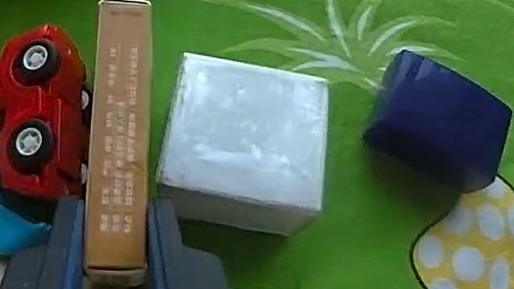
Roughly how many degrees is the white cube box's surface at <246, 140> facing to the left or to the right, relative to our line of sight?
12 degrees to the right

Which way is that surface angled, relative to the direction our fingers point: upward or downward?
Upward

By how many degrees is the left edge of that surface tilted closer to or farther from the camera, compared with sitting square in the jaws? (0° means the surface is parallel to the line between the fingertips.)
3 degrees farther from the camera

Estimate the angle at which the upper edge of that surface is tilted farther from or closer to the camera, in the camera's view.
22 degrees farther from the camera

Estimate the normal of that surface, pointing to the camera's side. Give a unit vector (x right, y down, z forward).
(0.21, -0.35, -0.91)

